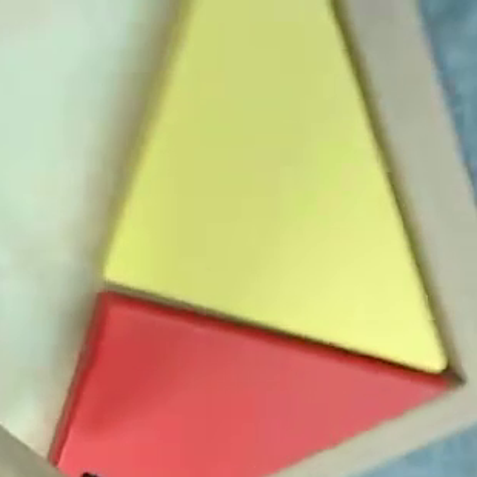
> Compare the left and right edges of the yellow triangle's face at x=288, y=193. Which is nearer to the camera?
left
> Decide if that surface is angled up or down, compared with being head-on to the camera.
down
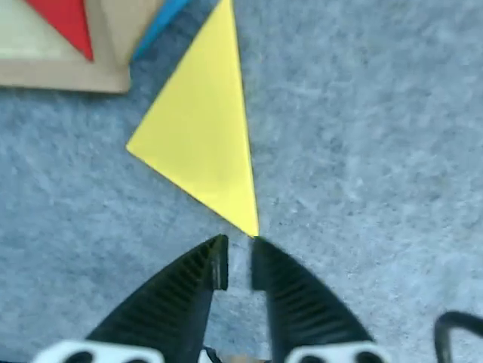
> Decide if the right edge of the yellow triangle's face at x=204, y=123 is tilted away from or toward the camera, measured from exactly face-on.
toward
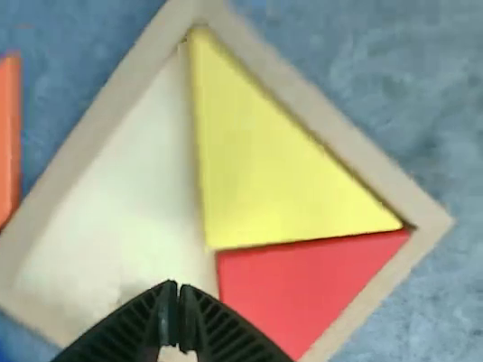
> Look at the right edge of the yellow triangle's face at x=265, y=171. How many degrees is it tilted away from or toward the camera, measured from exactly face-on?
12 degrees away
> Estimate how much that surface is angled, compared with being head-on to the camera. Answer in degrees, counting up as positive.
-6
